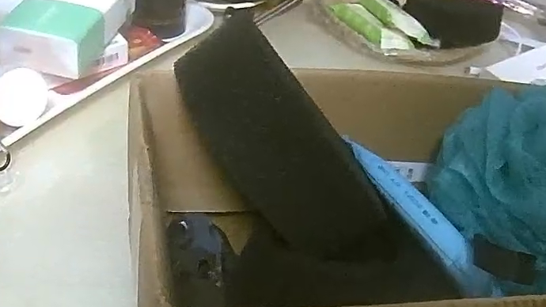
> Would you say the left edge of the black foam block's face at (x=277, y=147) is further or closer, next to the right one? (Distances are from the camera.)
closer
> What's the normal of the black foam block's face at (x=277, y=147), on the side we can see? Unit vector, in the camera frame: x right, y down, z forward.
(0.21, -0.19, -0.96)
